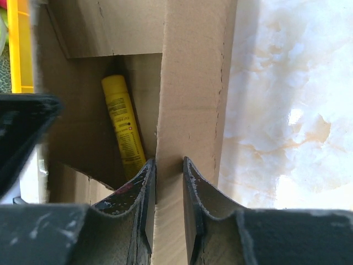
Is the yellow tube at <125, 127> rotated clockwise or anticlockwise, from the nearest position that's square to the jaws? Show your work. Ends: upper <112, 75>; lower <137, 177>
Axis, lower to upper (right, down, forward): x=-0.22, y=-0.97, z=-0.09
Fingers: x=0.00, y=-0.76, z=0.65
Result: anticlockwise
